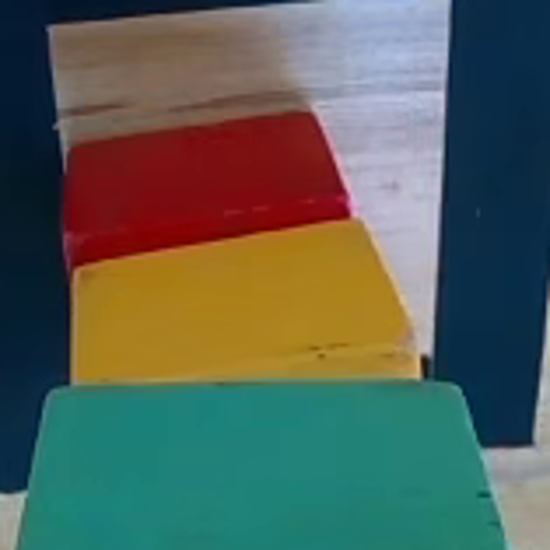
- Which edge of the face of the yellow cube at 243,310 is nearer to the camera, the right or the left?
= Right
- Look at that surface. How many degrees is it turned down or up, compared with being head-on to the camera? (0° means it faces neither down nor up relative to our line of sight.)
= Up by 62°
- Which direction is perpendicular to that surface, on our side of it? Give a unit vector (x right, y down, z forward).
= x=-0.12, y=-0.88, z=-0.45
